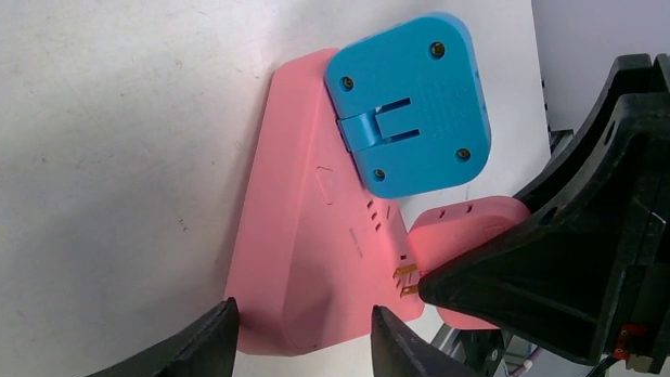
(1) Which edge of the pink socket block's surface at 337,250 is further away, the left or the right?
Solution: right
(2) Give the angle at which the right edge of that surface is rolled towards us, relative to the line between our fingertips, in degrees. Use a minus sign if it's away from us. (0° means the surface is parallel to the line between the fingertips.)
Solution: -53
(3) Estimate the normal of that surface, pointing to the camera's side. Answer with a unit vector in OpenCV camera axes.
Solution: [0.81, -0.11, -0.57]
